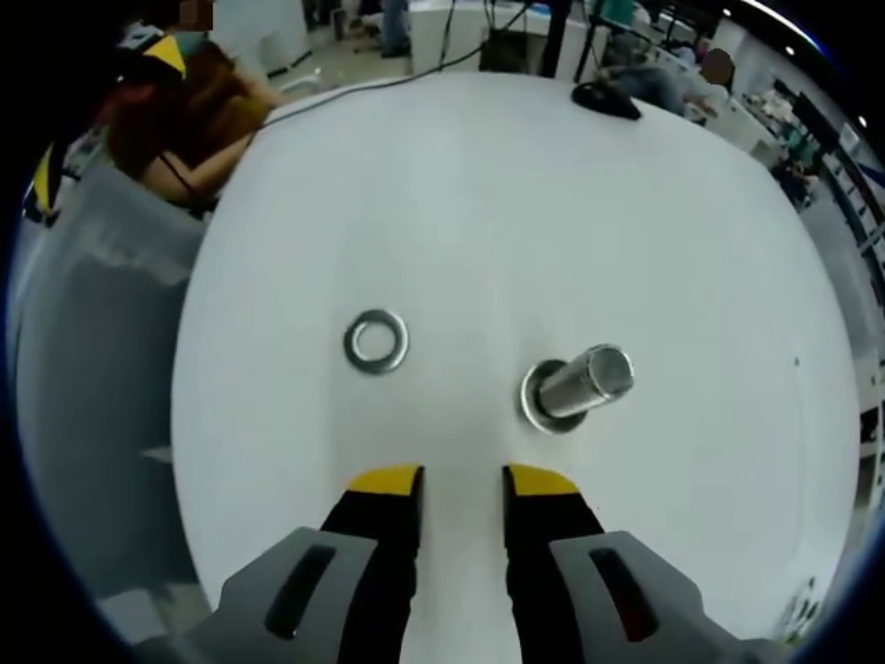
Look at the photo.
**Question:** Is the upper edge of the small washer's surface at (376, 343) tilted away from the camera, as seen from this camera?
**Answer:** Yes.

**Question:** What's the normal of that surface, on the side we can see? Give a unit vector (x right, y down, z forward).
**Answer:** [-0.03, -0.37, -0.93]

